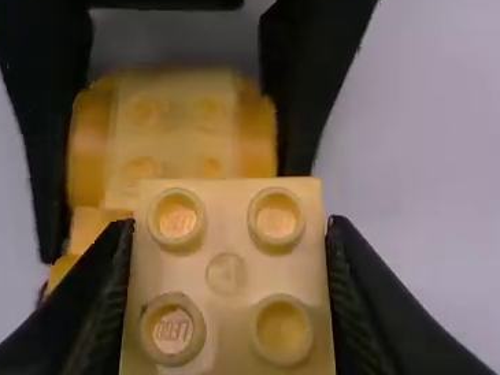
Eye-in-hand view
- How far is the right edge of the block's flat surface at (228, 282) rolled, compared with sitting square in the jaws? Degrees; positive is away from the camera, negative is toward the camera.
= 0
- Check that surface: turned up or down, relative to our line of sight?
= up
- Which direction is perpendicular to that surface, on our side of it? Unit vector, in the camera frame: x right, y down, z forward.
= (0.02, -0.30, -0.95)
